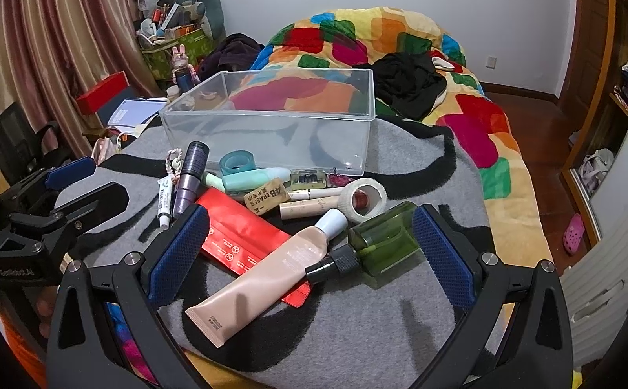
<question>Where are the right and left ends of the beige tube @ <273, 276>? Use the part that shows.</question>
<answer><341, 213> and <200, 331></answer>
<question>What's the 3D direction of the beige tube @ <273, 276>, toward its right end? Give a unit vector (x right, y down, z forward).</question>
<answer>x=0.65, y=-0.54, z=0.54</answer>
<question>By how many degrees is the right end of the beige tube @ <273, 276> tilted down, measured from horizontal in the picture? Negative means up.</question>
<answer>-40</answer>
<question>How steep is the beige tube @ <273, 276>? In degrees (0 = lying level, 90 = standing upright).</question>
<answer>2°</answer>
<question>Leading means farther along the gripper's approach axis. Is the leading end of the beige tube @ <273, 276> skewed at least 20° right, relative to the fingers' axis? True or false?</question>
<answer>true</answer>
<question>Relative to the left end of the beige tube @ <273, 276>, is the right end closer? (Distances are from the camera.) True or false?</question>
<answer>false</answer>
